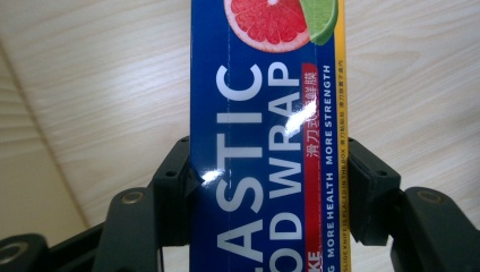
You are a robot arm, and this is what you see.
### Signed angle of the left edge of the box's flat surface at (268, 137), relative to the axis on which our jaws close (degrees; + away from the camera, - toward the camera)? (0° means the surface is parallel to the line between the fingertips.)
-2

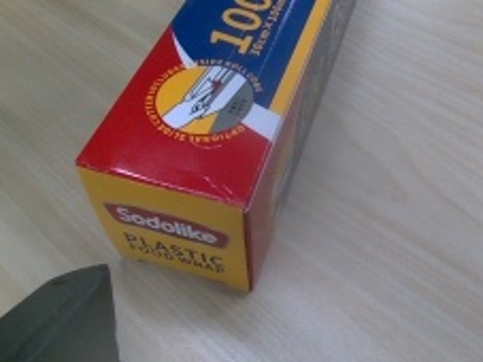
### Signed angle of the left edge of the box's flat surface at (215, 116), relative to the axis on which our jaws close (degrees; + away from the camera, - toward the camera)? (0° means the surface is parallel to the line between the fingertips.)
-1

